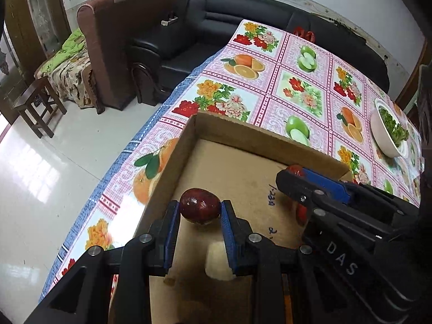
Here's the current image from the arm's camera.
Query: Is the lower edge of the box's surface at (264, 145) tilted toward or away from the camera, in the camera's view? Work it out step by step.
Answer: Normal (right, down, forward): [-0.25, 0.77, -0.59]
Result: away from the camera
